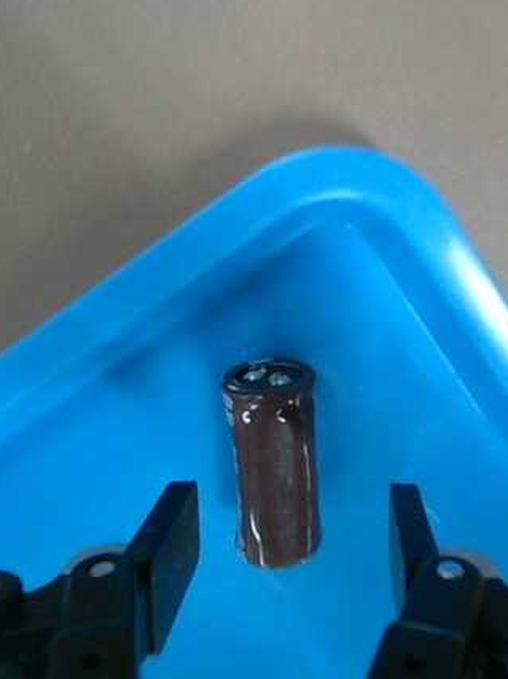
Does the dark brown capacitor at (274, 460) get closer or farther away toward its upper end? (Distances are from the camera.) Closer.
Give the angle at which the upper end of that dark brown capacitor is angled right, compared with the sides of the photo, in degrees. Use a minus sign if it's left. -4
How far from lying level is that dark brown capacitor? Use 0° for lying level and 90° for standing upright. 1 degree.
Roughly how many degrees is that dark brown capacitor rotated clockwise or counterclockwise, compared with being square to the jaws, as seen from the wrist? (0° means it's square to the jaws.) 1 degree counterclockwise.
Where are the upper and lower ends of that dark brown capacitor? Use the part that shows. (267, 359) and (281, 568)
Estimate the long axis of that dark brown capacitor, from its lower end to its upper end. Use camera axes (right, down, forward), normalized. (-0.07, -0.95, -0.31)
